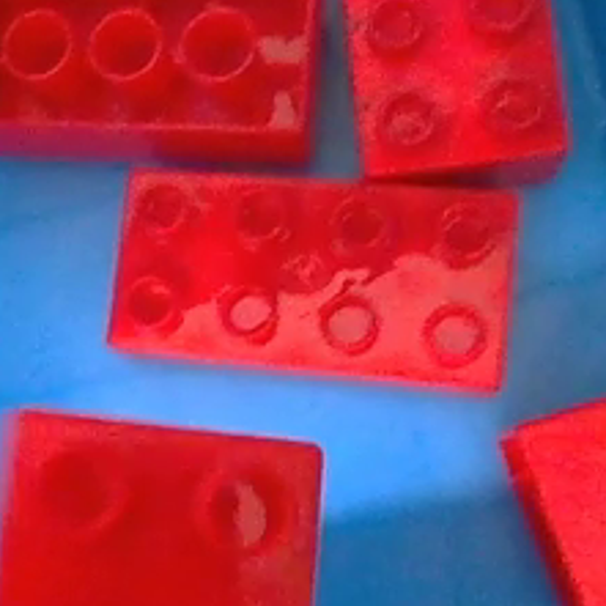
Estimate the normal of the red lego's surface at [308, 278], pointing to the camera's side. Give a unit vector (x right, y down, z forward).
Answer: x=-0.09, y=-0.10, z=-0.99
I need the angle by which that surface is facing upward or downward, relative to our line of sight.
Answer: 7 degrees up.
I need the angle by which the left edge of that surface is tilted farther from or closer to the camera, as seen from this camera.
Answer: 5 degrees farther.
